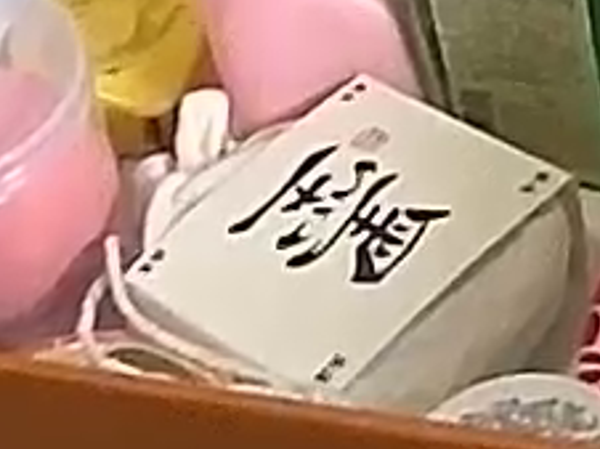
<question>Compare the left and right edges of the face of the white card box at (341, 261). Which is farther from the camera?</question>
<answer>Left.</answer>
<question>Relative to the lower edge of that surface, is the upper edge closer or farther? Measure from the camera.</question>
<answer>Farther.</answer>
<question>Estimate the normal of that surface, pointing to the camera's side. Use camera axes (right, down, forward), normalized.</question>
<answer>(-0.26, -0.70, -0.67)</answer>
